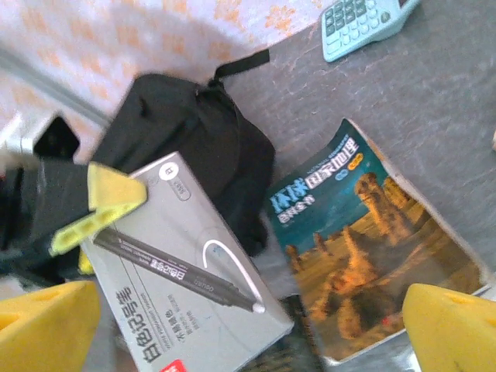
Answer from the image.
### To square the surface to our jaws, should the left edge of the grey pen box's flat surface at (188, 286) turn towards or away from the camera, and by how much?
Turn it 1° towards the camera.

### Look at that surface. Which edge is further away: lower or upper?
The upper edge.

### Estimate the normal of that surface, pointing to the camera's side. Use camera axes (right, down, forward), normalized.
[-0.03, -0.50, -0.87]

